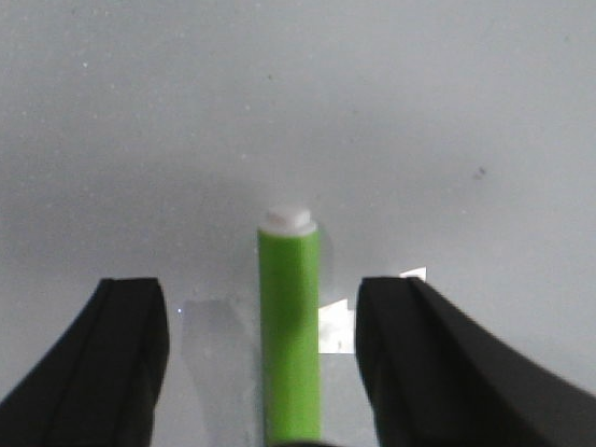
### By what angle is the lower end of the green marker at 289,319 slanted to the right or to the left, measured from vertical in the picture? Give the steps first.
Ends: lower 295,446; upper 283,206
Result: 3 degrees right.

